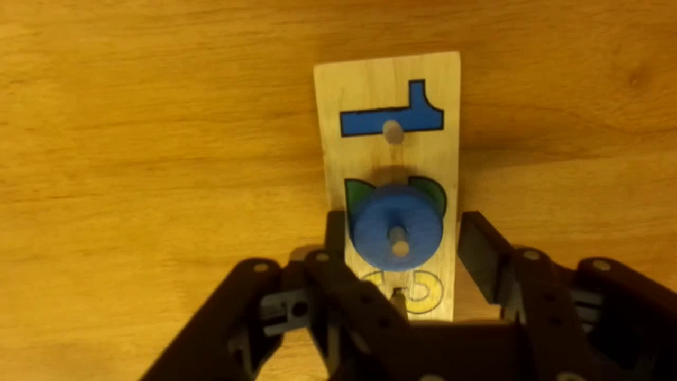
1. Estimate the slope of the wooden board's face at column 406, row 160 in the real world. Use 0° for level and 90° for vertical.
2°
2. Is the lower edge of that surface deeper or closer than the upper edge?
deeper
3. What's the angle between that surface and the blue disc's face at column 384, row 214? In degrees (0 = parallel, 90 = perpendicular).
3°
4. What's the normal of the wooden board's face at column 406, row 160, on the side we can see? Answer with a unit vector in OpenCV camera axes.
x=-0.03, y=0.36, z=-0.93
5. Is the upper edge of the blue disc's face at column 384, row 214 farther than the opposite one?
no
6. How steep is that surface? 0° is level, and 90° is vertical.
3°
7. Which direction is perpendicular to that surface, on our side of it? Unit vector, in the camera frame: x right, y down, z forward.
x=-0.08, y=0.36, z=-0.93
